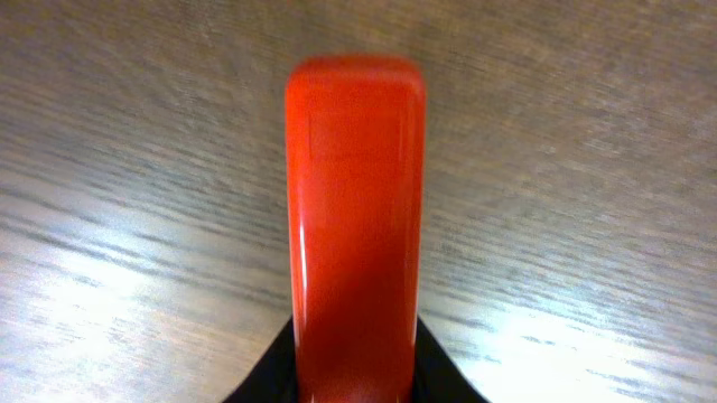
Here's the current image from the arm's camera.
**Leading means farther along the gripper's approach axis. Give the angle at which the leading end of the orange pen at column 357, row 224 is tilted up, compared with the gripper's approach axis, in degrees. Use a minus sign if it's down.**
75

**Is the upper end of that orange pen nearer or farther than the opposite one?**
nearer

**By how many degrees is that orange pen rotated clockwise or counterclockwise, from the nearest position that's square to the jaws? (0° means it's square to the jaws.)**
1° counterclockwise

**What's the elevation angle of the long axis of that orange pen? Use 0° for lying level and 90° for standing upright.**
6°

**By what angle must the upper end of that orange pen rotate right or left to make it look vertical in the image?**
0°

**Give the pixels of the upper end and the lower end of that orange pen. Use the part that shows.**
column 356, row 55 and column 357, row 402

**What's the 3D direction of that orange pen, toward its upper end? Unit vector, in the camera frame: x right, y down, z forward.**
(0.00, -0.98, -0.20)

